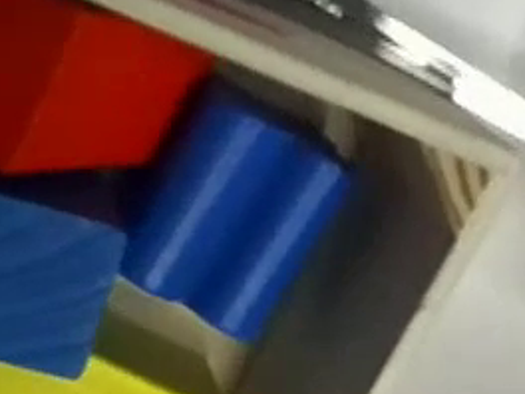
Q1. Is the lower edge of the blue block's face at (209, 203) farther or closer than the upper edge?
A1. farther

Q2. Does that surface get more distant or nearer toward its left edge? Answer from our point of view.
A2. nearer

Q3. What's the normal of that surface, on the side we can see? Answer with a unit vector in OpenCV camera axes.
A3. x=0.19, y=0.27, z=-0.95

